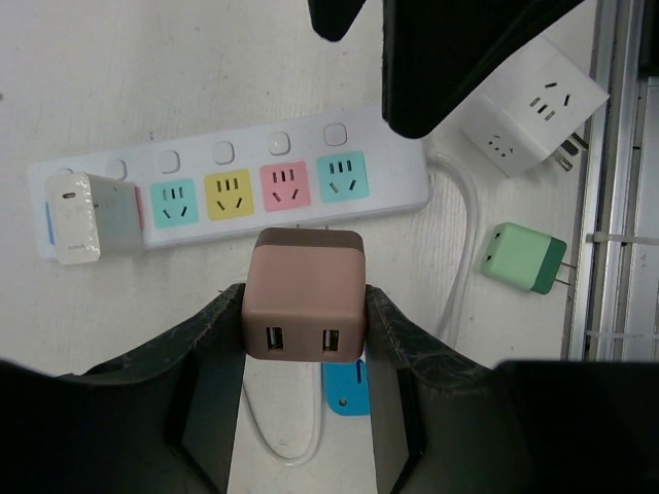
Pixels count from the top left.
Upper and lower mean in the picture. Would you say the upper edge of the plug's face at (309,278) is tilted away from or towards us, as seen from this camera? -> Away.
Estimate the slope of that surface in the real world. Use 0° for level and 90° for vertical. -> 43°.
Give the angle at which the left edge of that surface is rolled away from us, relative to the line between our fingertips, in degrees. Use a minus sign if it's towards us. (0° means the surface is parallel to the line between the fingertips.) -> -1
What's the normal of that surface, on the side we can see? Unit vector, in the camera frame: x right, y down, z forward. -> x=0.03, y=-0.70, z=-0.71
